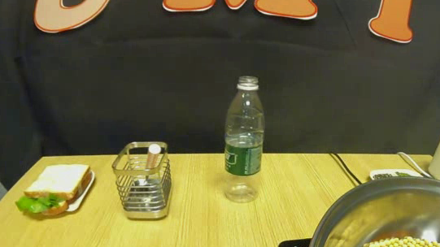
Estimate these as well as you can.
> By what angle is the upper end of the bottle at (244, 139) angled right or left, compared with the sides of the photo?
Right by 4 degrees.
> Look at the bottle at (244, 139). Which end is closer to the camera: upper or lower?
Upper.
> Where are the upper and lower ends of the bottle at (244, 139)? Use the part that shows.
(250, 76) and (241, 202)
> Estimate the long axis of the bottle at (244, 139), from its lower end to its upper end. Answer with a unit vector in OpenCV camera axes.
[0.04, -0.99, -0.17]
